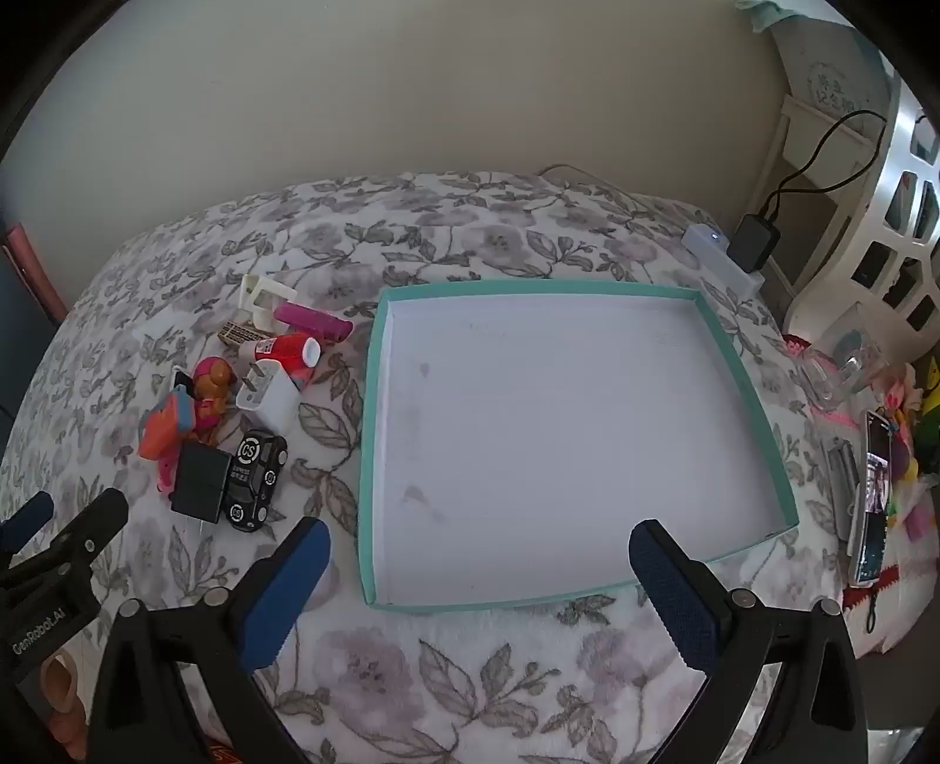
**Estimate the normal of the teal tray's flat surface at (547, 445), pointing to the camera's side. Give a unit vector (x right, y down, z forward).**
(-0.01, -0.56, -0.83)

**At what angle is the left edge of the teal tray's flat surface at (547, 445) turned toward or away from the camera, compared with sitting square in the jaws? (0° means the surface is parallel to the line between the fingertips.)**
0°.

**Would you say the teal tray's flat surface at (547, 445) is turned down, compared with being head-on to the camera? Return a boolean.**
False

